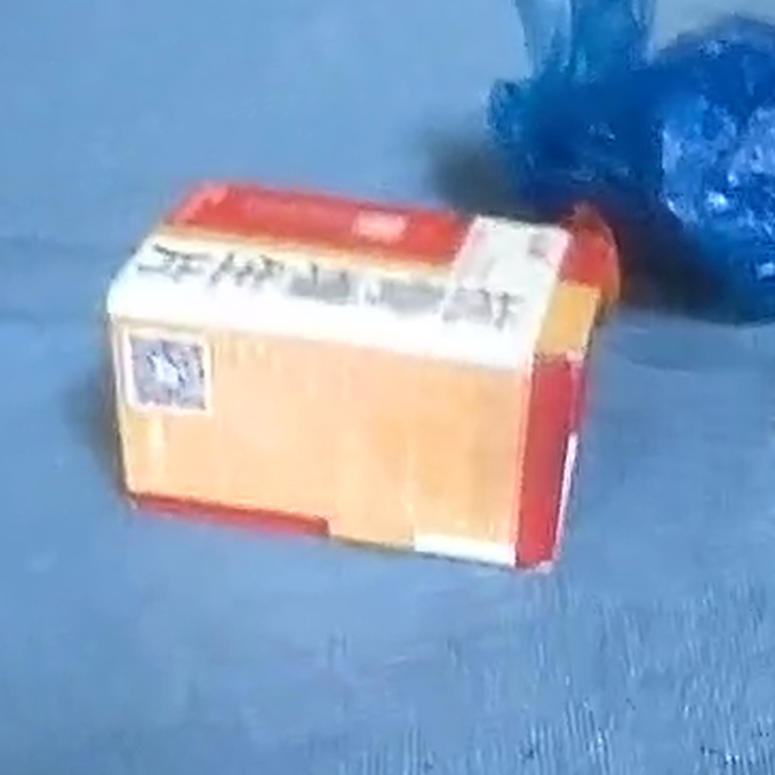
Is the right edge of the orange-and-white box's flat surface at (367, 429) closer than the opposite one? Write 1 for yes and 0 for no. 1
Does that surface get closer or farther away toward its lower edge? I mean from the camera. Farther away.
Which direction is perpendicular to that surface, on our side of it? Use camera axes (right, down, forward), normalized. (-0.24, 0.50, -0.83)
